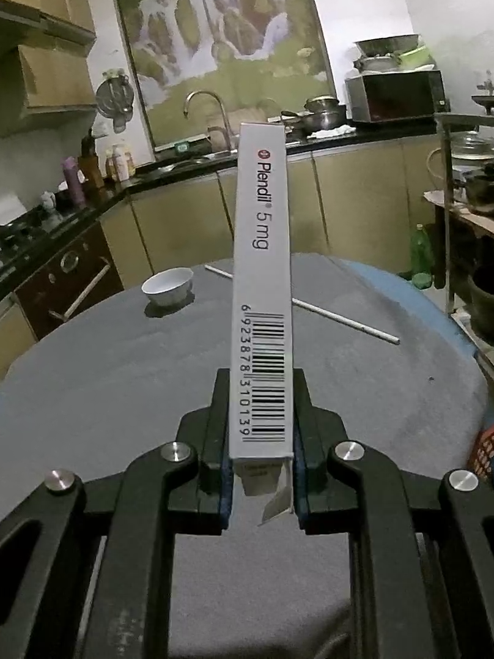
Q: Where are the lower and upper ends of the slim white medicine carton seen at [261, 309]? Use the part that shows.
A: [262, 494] and [259, 123]
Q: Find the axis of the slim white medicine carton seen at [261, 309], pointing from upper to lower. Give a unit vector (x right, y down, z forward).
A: x=-0.01, y=0.96, z=-0.27
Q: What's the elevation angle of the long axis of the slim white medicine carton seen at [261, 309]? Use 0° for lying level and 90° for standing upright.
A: 40 deg.
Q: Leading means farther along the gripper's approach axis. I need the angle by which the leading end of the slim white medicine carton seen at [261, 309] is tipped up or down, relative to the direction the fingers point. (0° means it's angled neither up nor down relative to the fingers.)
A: Up by 52 deg.
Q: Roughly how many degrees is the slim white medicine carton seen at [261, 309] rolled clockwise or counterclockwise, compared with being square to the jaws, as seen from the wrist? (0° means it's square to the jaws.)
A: 0 deg.
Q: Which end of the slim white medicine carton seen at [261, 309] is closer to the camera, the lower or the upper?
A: The lower end.
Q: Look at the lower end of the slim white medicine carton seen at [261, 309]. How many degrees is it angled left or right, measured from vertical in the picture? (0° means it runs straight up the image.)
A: 0 deg.
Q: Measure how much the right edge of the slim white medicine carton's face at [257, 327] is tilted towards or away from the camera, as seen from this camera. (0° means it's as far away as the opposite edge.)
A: Away from the camera by 6 deg.
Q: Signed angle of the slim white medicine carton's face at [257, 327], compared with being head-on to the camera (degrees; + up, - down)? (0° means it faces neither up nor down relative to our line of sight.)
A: 16
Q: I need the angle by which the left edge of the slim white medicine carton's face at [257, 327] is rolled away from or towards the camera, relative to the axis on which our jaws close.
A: Towards the camera by 4 deg.
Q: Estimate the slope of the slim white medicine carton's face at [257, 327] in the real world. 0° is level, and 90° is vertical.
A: 45 deg.
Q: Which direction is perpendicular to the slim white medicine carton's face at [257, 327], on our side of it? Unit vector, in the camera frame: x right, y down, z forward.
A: x=0.07, y=-0.26, z=-0.96
